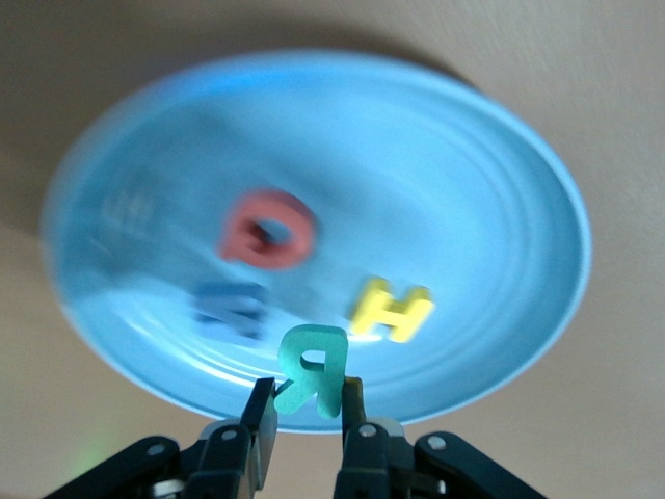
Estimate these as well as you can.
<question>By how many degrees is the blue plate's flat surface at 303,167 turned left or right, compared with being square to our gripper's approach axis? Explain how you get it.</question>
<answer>Normal (right, down, forward): (0.03, 0.67, -0.75)
Fingers: (0.00, -0.11, 0.99)
Result: Right by 1 deg</answer>
